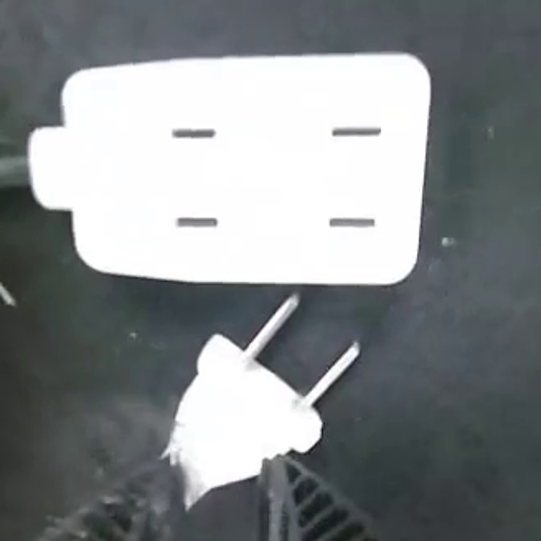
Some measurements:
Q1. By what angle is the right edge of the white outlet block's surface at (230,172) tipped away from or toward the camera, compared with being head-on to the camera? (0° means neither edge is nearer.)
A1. 7° toward

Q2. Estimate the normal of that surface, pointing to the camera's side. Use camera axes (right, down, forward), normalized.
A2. (-0.07, 0.18, -0.98)

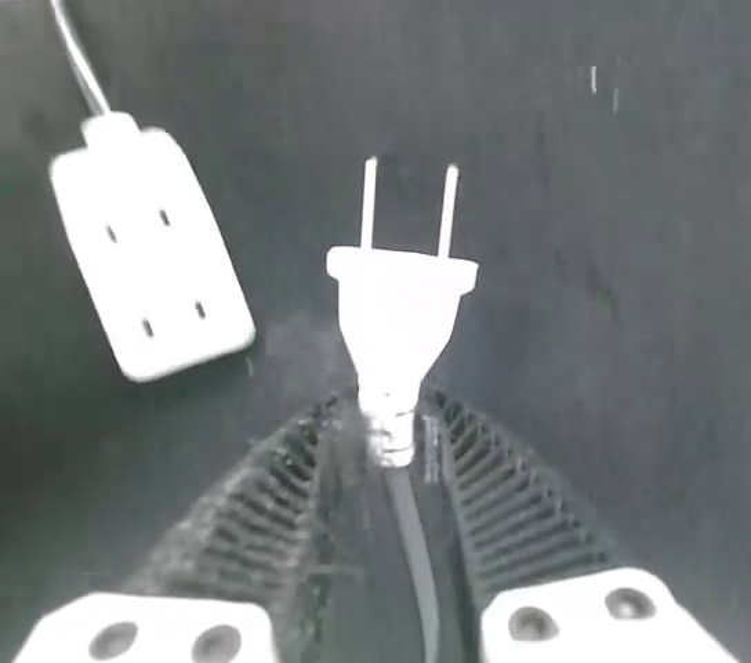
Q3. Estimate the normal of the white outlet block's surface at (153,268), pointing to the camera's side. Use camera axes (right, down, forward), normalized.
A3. (0.18, 0.03, -0.98)

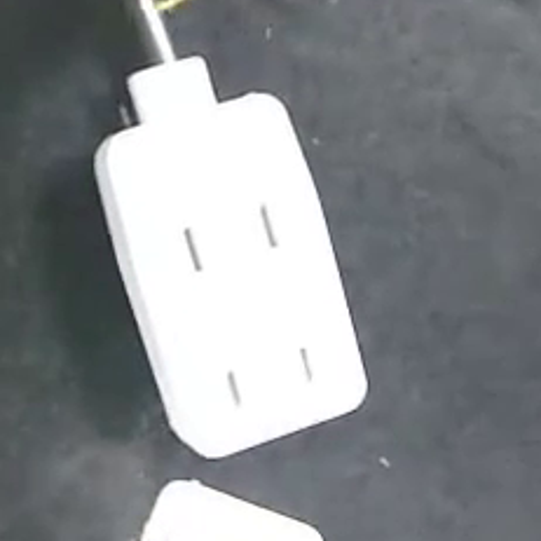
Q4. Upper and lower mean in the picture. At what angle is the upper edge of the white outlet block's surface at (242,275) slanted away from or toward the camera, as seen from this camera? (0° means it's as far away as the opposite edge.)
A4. 1° away

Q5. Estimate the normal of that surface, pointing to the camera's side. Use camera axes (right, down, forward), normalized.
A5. (0.18, -0.02, -0.98)

